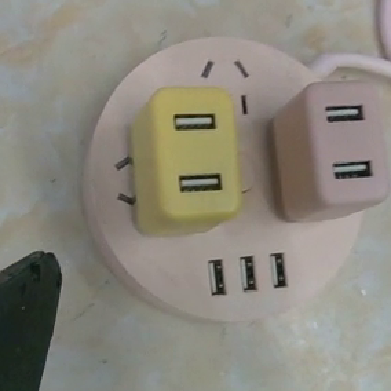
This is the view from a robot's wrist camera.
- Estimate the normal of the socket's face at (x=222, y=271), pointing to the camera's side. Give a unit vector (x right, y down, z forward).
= (0.25, -0.16, -0.95)
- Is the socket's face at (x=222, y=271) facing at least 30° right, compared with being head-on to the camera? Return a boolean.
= false
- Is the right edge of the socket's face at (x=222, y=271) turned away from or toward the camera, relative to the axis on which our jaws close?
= away from the camera
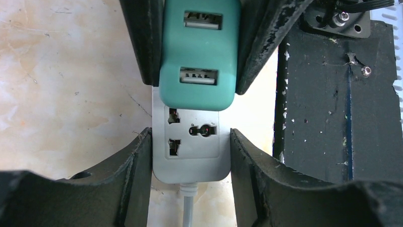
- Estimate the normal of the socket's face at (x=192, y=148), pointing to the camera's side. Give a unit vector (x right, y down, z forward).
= (0.16, -0.02, -0.99)
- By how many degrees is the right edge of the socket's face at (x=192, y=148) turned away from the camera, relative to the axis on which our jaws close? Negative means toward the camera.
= 7
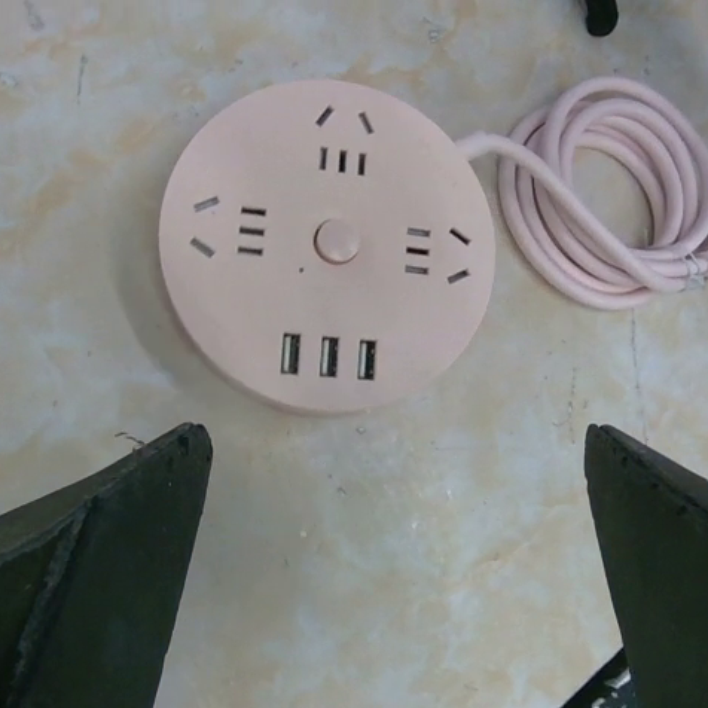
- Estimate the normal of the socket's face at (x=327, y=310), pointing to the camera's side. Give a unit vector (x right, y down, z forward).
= (0.18, -0.09, -0.98)
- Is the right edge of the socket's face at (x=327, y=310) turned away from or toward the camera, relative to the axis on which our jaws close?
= away from the camera
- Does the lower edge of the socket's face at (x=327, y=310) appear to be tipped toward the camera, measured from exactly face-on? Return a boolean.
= true
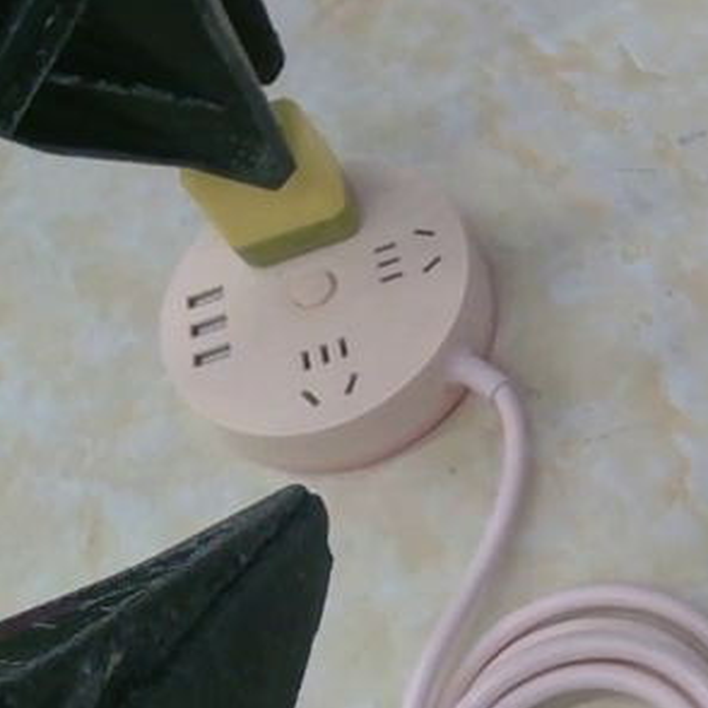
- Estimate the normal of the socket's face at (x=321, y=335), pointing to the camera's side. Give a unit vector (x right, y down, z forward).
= (-0.38, -0.46, -0.80)
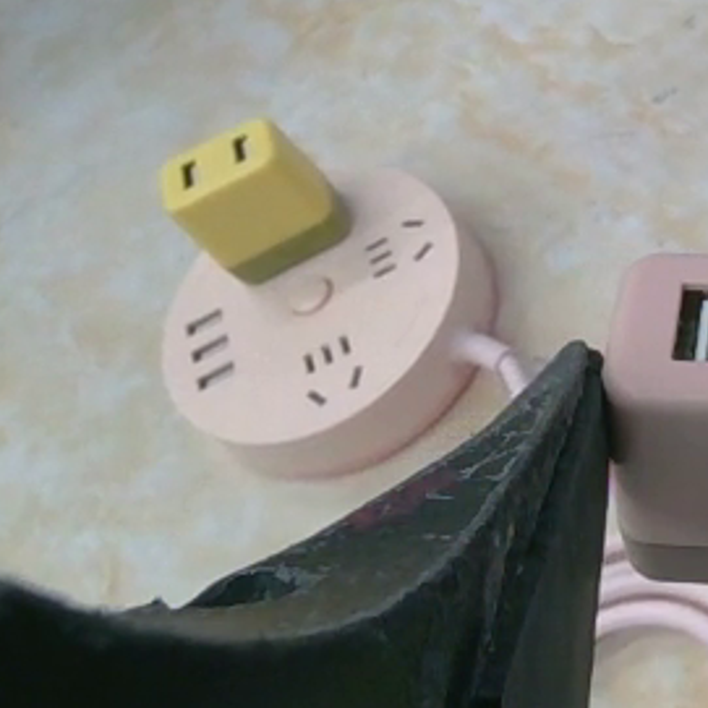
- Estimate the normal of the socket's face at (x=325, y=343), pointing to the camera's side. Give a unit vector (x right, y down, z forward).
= (-0.49, -0.45, -0.75)
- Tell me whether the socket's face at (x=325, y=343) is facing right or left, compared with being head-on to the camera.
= left
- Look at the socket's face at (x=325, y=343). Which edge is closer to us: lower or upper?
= the lower edge
